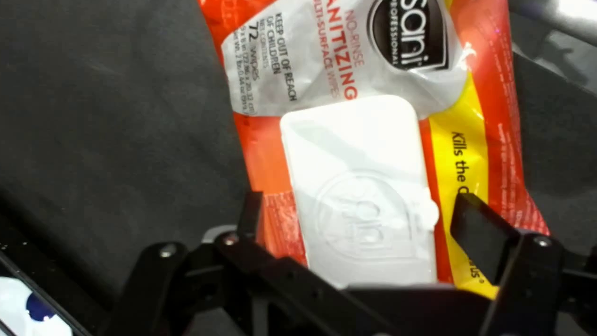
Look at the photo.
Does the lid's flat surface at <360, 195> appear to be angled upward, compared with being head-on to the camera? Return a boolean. false
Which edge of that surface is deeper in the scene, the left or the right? the left edge
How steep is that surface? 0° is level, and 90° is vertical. 5°
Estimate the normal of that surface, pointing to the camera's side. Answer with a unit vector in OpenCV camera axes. (-0.34, 0.16, -0.93)
